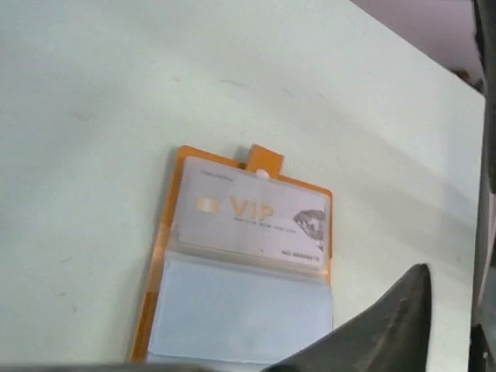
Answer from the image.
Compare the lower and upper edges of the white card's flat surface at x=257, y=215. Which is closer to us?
The lower edge.

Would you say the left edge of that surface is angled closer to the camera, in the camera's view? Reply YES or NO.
YES

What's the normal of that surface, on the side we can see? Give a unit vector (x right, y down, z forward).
(0.34, -0.50, -0.79)

